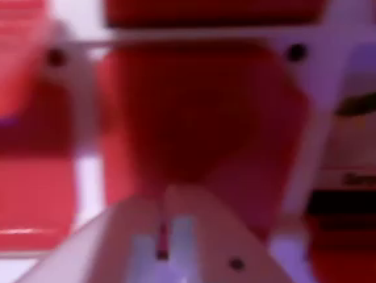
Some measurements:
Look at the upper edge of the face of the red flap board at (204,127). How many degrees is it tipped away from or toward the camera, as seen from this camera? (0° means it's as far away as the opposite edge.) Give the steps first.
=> Normal (right, down, forward): x=0.06, y=0.55, z=-0.83
Result: Toward by 32°.
